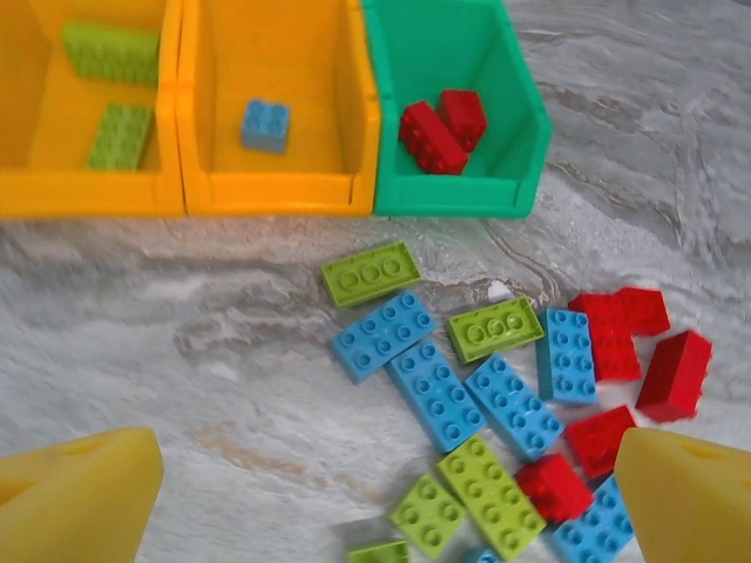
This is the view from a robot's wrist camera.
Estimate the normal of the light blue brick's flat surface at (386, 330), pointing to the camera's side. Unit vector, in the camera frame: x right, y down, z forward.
x=0.18, y=-0.42, z=-0.89
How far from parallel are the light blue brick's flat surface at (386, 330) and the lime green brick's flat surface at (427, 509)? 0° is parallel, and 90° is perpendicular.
2 degrees.
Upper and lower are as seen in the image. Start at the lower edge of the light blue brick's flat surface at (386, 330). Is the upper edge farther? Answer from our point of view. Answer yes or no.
Yes.
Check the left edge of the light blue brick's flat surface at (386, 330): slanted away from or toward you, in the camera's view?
Toward me.
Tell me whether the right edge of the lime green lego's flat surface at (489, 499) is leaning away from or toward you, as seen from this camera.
Away from me.
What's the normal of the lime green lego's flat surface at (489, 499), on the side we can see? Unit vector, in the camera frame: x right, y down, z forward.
x=0.19, y=-0.43, z=-0.88
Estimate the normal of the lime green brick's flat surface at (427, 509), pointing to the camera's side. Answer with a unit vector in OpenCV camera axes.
x=0.15, y=-0.43, z=-0.89
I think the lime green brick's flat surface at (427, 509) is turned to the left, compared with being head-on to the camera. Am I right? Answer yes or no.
No.
